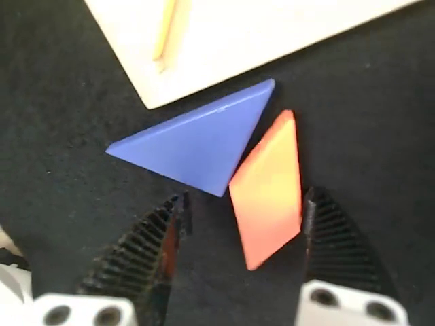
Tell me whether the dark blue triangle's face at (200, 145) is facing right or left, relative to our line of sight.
left
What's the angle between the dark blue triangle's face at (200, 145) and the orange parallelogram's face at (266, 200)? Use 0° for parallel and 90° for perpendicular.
4 deg
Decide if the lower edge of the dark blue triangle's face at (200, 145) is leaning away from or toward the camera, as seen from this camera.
away
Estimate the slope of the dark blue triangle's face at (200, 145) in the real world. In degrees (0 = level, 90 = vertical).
2 deg
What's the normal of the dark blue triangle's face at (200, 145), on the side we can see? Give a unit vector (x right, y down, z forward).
x=-0.16, y=0.48, z=-0.86
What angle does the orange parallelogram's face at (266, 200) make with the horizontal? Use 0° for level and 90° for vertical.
4 deg
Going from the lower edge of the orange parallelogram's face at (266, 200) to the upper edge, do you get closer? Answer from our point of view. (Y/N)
Y
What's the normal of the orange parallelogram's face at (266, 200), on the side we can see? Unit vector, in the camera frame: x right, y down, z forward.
x=-0.09, y=0.50, z=-0.86
